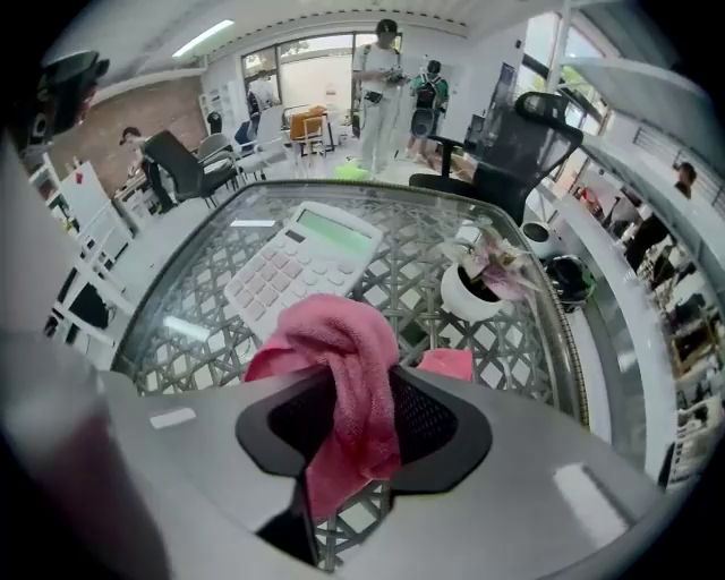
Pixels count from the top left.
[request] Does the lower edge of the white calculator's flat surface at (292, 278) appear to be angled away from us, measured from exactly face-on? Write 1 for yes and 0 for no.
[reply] 0
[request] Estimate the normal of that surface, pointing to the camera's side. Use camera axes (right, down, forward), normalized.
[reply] (-0.06, -0.40, -0.92)
